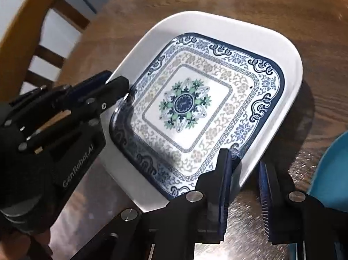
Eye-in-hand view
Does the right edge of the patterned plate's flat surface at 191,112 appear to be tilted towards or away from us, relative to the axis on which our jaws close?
Towards us.
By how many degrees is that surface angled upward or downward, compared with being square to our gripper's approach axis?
Upward by 38°.
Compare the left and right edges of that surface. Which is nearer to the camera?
The right edge.
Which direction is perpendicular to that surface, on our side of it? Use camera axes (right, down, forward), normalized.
(-0.51, -0.27, -0.82)
